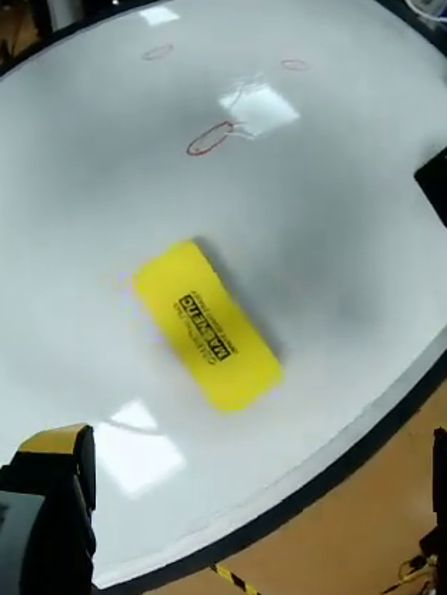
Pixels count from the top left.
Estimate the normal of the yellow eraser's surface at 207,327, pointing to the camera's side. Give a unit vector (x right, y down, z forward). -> (0.04, -0.17, -0.98)
